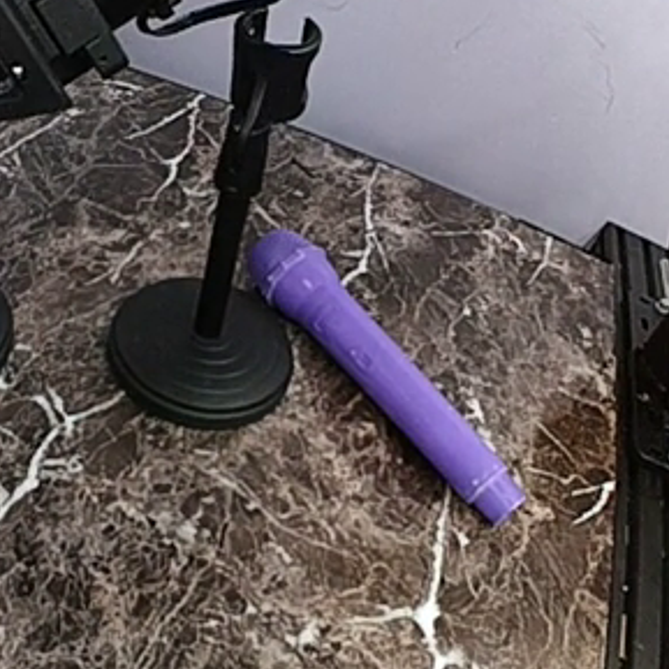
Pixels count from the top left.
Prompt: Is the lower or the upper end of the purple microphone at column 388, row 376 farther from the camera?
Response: the upper end

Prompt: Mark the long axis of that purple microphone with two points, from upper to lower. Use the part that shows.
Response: column 260, row 241 and column 512, row 513

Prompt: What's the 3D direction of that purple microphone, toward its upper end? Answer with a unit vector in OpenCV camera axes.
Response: [-0.65, -0.69, 0.33]

